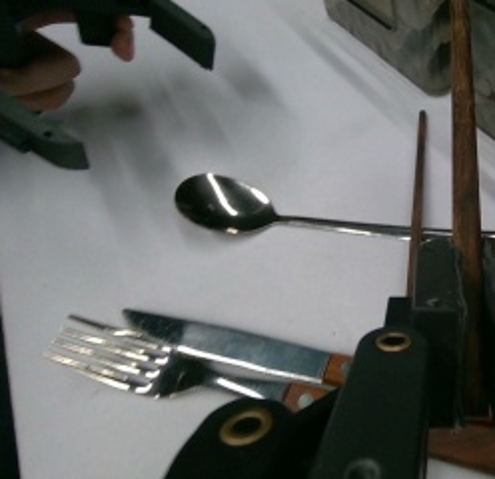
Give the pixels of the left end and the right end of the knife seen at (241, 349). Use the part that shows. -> (121, 318) and (346, 376)
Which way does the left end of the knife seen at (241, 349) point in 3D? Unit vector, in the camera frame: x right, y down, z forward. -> x=-0.80, y=-0.16, z=0.57
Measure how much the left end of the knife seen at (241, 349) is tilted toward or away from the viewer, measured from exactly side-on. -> 34 degrees away
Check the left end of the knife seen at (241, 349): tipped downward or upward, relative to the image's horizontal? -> up
